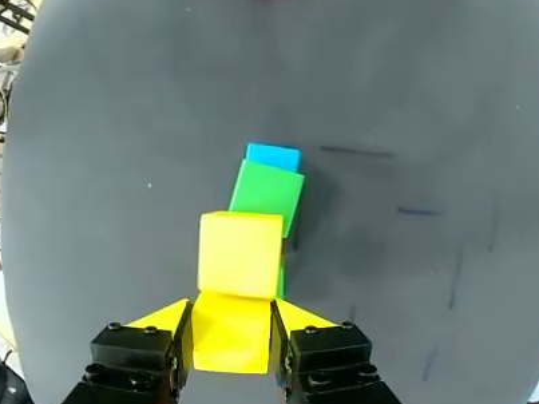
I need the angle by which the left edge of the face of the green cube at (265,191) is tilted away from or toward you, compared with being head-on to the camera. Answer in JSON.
{"direction": "away", "degrees": 6}
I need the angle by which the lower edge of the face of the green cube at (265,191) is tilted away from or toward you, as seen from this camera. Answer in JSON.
{"direction": "away", "degrees": 1}
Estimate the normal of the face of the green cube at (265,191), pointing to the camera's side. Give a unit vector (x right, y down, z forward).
x=-0.09, y=0.05, z=-0.99
